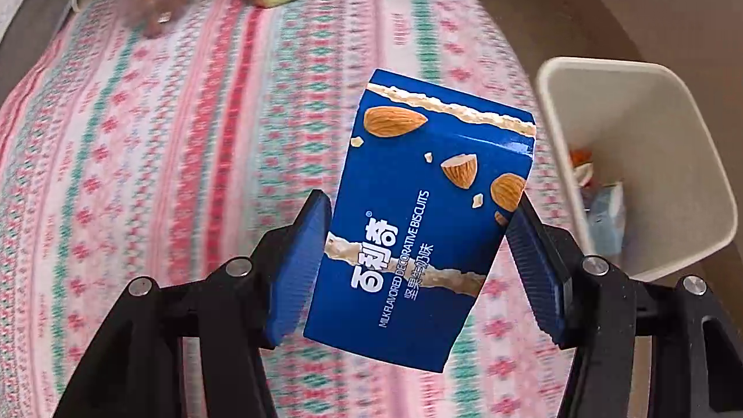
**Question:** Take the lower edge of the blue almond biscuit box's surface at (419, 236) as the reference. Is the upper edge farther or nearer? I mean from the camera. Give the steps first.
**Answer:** Normal (right, down, forward): [-0.14, 0.30, -0.94]
Result: Nearer

